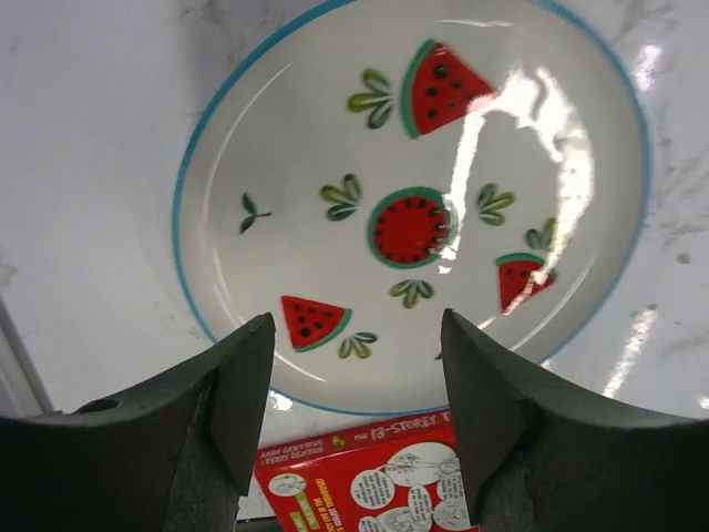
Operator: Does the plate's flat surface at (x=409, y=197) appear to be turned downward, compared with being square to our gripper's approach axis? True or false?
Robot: false
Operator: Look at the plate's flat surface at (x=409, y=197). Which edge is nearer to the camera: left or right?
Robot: the left edge
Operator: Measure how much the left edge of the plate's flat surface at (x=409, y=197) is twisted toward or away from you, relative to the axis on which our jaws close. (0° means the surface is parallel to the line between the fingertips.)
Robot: toward me by 8 degrees
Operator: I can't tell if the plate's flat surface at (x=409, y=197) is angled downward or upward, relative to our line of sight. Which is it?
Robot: downward
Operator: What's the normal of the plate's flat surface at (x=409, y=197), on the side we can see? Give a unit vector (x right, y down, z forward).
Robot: [0.12, 0.52, -0.84]
